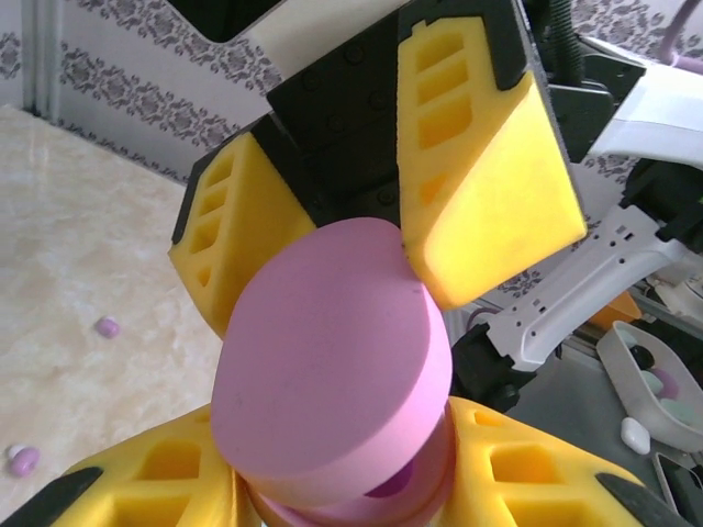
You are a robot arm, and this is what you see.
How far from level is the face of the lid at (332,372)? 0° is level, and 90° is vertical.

51 degrees

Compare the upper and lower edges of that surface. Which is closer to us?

lower

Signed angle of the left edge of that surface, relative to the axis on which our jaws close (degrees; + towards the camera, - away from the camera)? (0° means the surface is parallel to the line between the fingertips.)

-27

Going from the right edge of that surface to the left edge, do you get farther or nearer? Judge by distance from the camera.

farther

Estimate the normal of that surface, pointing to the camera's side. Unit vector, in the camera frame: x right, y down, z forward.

(-0.44, -0.60, -0.67)

